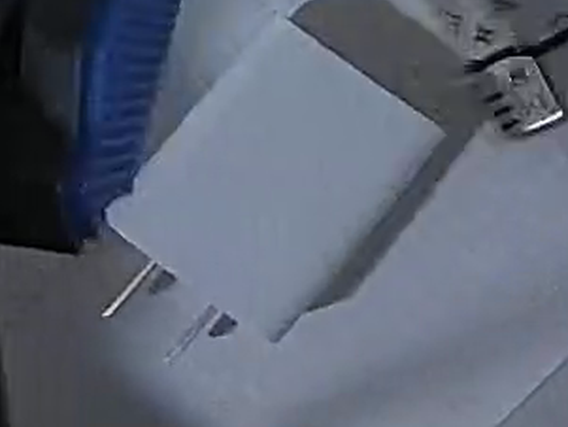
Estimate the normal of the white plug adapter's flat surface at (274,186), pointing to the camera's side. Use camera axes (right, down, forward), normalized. x=-0.13, y=0.08, z=-0.99
